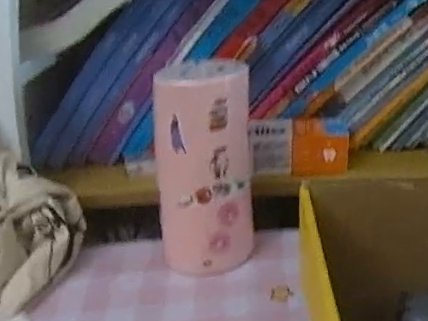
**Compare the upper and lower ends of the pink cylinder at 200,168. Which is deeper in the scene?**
lower

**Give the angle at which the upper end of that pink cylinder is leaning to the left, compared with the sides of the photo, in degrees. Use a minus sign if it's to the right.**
4

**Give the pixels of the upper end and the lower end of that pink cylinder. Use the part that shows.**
197,61 and 212,275

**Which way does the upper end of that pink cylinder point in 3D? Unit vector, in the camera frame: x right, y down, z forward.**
(-0.08, -0.95, -0.32)

